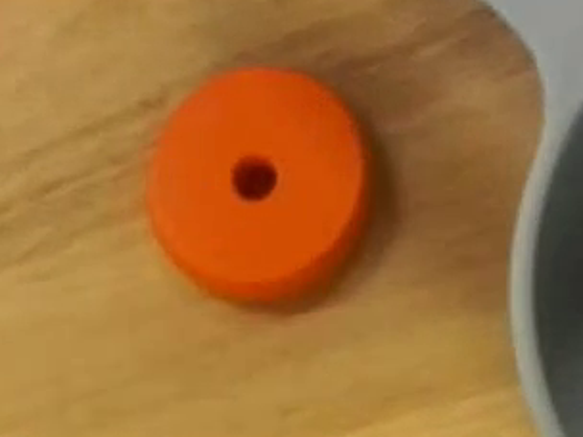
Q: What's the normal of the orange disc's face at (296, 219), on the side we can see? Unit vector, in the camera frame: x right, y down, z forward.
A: (-0.15, -0.27, -0.95)
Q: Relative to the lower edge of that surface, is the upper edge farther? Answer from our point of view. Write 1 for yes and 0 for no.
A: 1
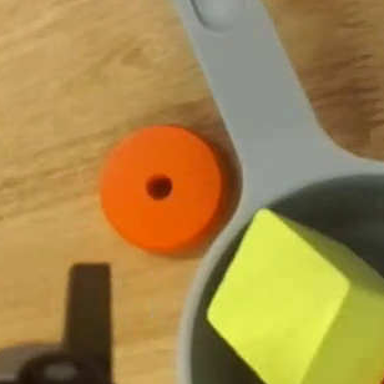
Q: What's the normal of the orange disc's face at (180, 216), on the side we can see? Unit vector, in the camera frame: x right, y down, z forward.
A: (-0.22, -0.12, -0.97)
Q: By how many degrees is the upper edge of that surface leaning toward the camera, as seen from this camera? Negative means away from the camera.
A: -5
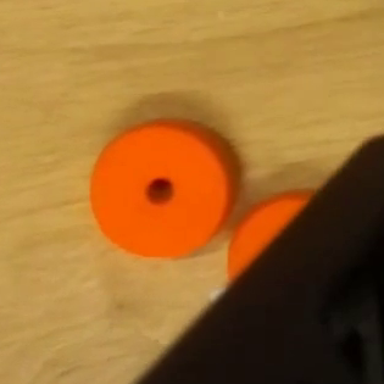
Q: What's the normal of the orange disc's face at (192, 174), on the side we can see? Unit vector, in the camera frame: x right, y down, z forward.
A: (-0.23, 0.30, -0.93)
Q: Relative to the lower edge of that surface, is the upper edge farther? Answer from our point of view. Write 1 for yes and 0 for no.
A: 0
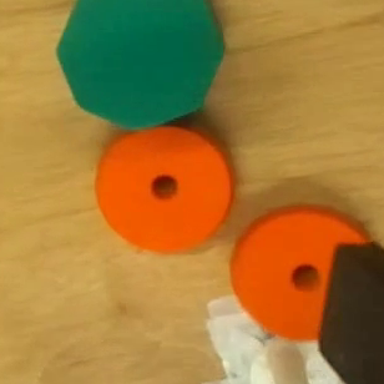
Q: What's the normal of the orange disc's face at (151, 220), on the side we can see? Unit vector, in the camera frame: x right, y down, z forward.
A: (-0.02, 0.23, -0.97)
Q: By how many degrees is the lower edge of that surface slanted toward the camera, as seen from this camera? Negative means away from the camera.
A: -15
